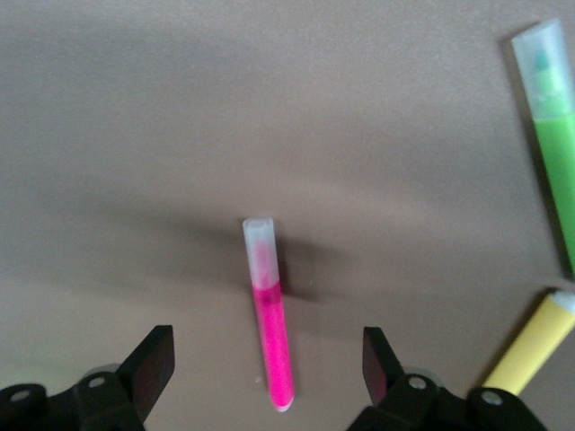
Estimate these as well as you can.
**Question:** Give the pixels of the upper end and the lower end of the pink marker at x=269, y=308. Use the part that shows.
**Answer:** x=257, y=217 and x=283, y=411

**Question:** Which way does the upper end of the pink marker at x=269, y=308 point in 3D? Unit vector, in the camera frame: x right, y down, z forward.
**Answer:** x=-0.09, y=-0.93, z=-0.37

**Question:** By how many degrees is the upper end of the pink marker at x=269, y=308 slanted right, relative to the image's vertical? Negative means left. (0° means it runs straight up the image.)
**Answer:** -8

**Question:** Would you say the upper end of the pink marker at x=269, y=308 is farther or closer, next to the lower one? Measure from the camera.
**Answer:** Closer

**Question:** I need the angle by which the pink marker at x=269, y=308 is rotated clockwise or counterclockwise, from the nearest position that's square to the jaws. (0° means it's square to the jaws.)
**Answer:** 4° counterclockwise

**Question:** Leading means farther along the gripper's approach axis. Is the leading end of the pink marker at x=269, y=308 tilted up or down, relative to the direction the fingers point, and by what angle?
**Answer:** 73° down

